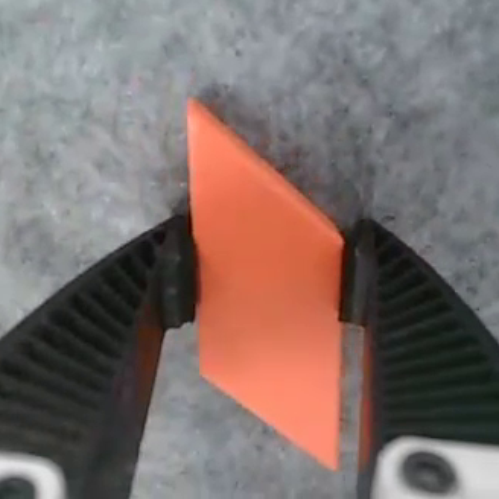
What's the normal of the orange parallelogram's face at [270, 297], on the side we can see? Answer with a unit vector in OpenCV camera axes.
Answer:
(-0.06, 0.50, -0.86)
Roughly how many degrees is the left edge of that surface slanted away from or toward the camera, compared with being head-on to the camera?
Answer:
Away from the camera by 3 deg.
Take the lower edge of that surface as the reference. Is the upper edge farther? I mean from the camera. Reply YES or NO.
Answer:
NO
